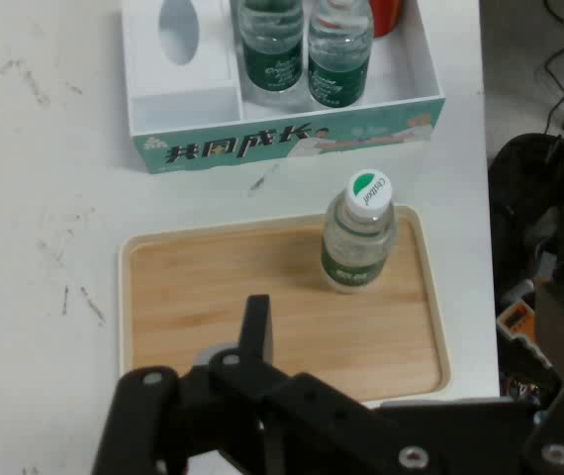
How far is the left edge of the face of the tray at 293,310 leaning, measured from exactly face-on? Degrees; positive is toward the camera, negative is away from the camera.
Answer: 0
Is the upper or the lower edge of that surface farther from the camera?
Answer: upper
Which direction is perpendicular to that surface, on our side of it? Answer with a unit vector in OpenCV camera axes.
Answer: x=-0.03, y=-0.32, z=-0.95
